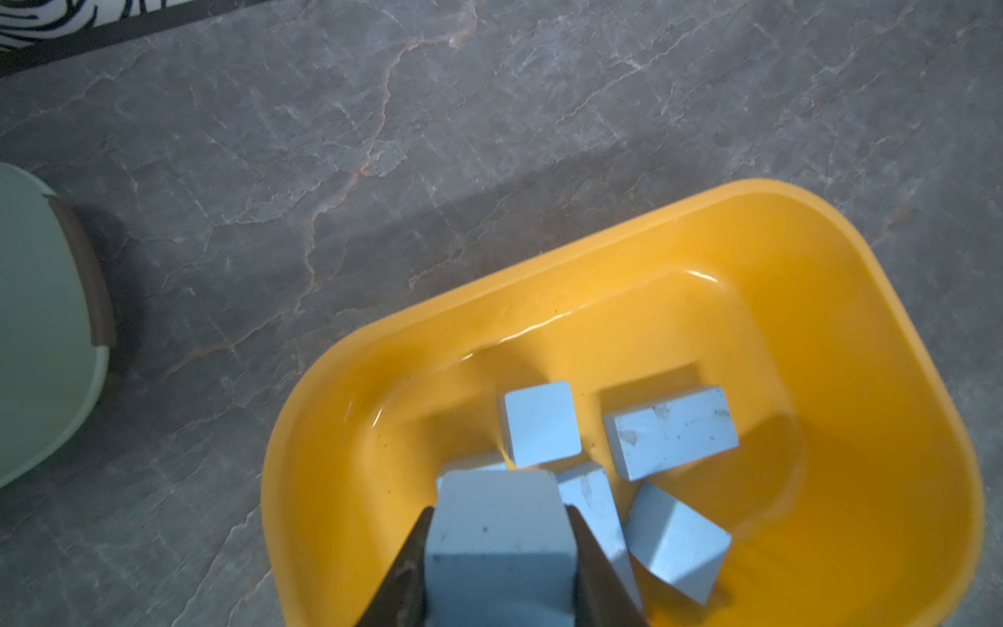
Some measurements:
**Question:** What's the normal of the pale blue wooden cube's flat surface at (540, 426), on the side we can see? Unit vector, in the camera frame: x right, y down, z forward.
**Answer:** (0.12, -0.18, -0.98)

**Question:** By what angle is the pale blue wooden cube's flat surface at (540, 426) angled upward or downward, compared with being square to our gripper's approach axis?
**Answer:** Up by 37°

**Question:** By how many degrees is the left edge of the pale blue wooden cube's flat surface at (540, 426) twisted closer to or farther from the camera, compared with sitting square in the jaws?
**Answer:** Closer by 7°

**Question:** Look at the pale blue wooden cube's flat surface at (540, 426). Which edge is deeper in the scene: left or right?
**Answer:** Right

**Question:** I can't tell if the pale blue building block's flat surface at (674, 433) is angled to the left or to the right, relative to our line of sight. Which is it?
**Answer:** Right

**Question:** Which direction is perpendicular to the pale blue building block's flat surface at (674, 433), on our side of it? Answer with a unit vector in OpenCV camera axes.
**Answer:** (0.12, -0.16, -0.98)

